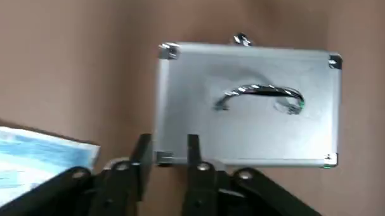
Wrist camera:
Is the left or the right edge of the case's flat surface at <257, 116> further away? Right
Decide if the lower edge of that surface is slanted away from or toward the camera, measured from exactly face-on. Away
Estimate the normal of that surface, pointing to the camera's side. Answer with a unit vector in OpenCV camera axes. (0.12, 0.14, -0.98)
